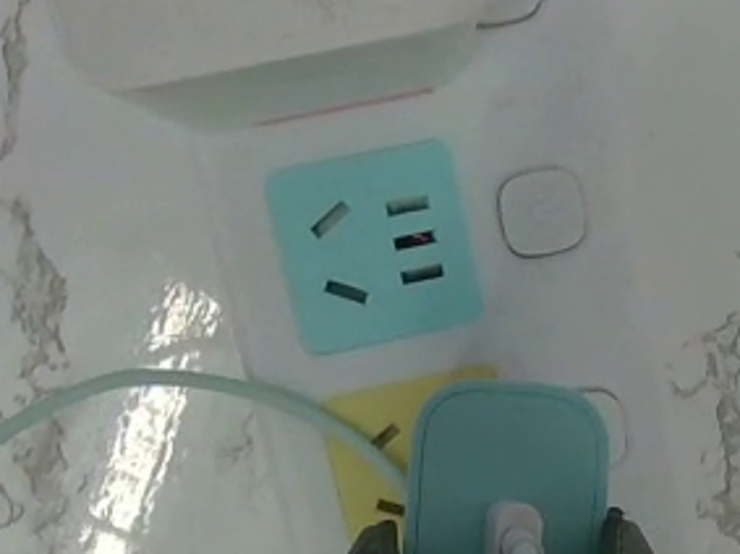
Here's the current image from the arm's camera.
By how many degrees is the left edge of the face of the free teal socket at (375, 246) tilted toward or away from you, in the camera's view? 1 degree away
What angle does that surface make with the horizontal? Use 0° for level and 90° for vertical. 0 degrees
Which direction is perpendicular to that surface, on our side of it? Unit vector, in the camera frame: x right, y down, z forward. [-0.03, 0.01, -1.00]
